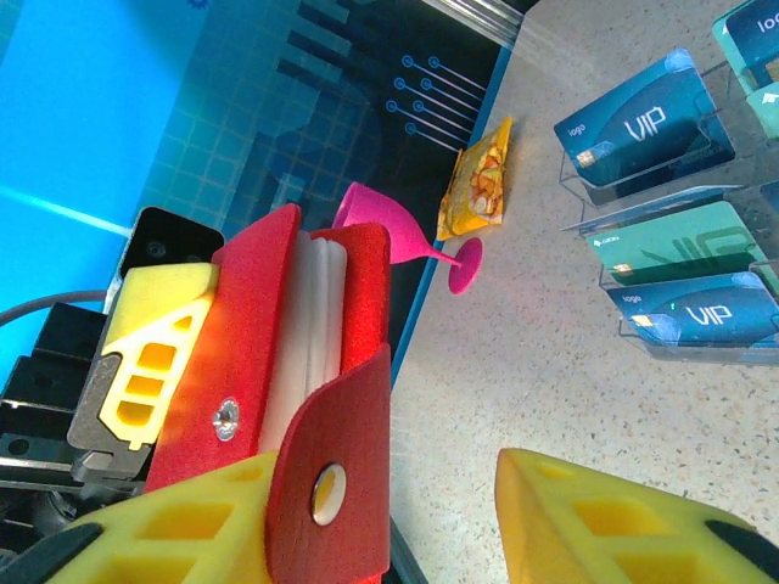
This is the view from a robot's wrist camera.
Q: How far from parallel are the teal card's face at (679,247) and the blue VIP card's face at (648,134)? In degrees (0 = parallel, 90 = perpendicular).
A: 12 degrees
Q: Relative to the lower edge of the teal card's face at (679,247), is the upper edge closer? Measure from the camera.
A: yes
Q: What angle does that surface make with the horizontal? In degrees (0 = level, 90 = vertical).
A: 61 degrees
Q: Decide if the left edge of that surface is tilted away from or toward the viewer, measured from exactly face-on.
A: away from the viewer
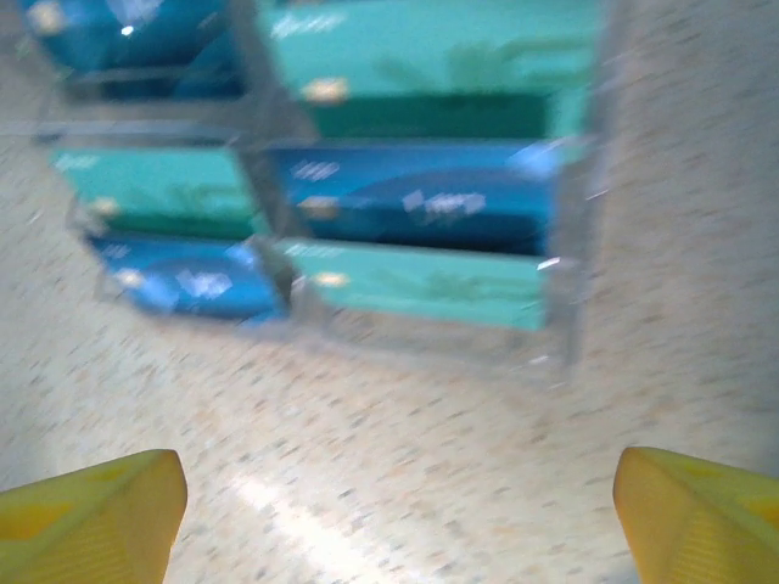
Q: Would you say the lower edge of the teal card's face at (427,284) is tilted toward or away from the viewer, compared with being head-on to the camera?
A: away from the viewer
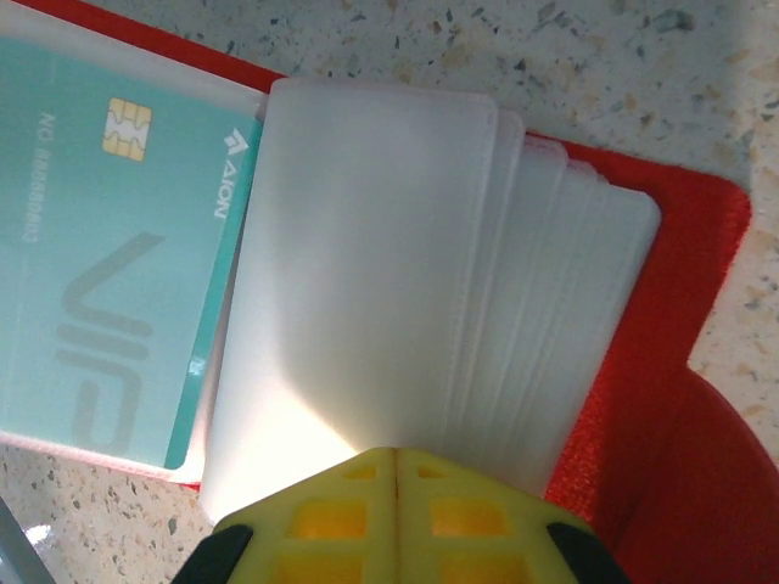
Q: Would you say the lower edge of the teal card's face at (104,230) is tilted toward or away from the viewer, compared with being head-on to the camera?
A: away from the viewer
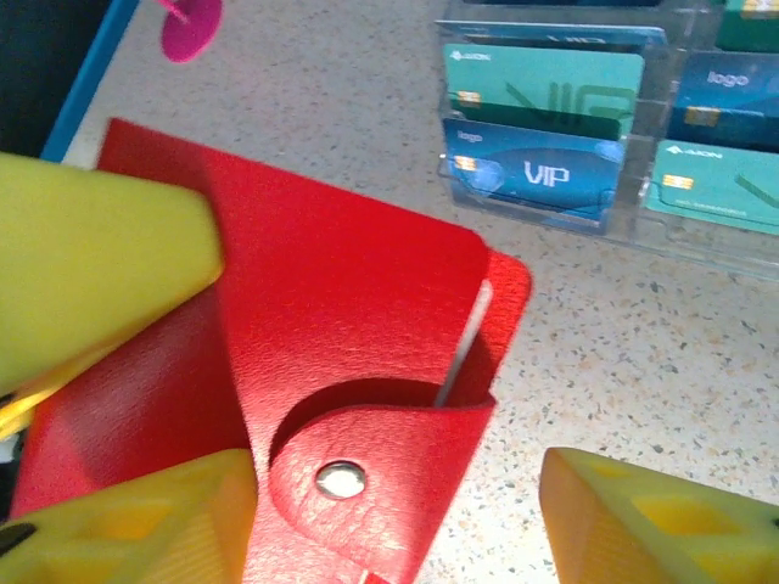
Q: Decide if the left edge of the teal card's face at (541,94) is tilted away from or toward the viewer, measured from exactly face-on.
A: away from the viewer
